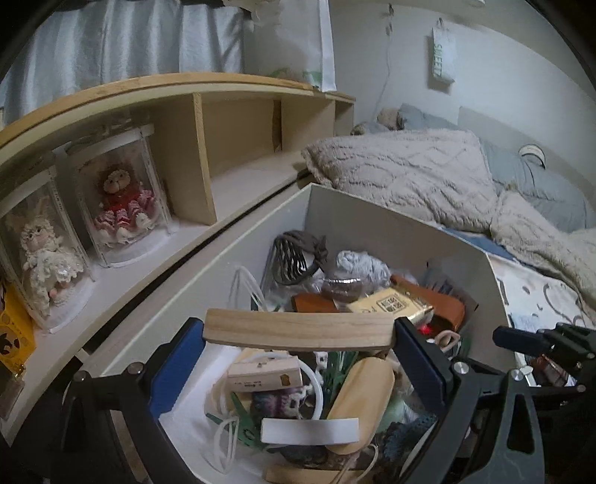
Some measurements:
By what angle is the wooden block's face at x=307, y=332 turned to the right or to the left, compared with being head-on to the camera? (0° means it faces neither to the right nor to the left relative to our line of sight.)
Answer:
Left by 1 degree.
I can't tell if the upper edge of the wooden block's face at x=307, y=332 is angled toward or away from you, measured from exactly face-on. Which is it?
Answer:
Away.
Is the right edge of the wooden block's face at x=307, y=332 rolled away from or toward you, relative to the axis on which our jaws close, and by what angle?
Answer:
Toward by 4 degrees.
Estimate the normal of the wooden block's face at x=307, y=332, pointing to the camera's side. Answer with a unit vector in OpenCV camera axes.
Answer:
(-0.05, -0.57, -0.82)
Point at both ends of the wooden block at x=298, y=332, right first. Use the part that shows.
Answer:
x=394, y=331 and x=204, y=324
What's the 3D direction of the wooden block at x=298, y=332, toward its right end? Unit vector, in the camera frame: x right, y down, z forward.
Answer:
(1.00, 0.01, -0.07)
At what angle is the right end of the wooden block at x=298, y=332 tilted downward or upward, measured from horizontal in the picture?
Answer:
Down by 2 degrees.
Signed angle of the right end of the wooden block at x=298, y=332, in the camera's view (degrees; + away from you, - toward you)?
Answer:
-4
